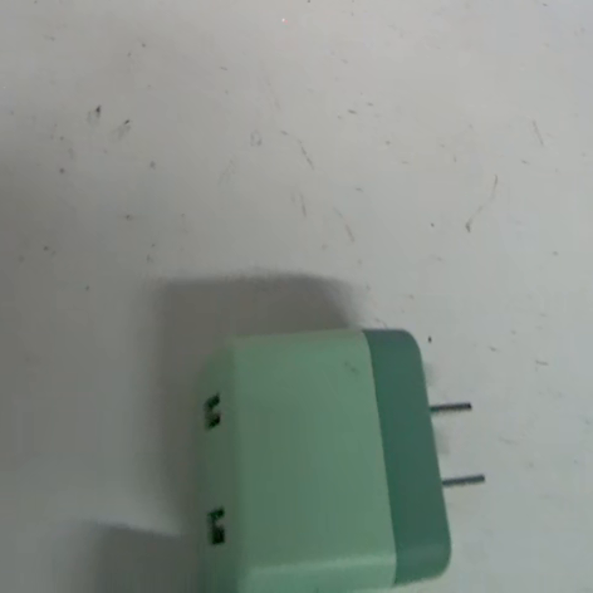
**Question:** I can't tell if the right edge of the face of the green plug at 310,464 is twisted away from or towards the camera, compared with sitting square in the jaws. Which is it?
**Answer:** away from the camera

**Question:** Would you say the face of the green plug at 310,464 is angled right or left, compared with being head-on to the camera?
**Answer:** right

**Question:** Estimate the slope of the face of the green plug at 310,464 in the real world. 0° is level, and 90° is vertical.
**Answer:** 4°

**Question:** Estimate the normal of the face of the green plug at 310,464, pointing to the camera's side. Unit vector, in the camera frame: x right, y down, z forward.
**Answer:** x=0.32, y=-0.23, z=-0.92

